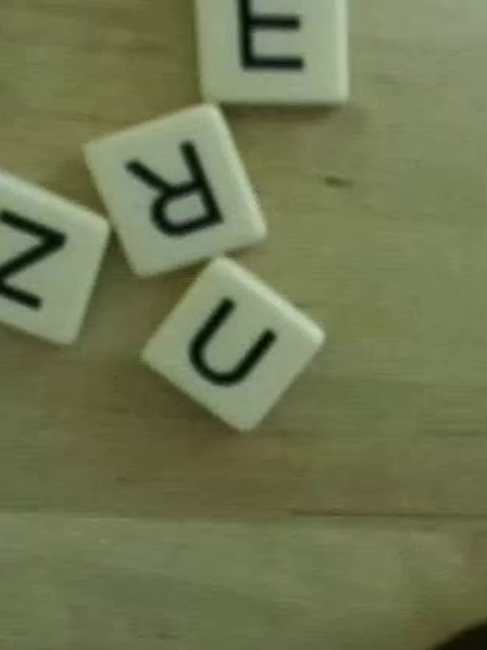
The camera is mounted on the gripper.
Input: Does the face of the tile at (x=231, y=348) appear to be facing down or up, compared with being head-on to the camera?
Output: down
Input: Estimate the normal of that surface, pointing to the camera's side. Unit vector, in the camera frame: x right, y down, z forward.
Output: [-0.13, 0.22, -0.97]
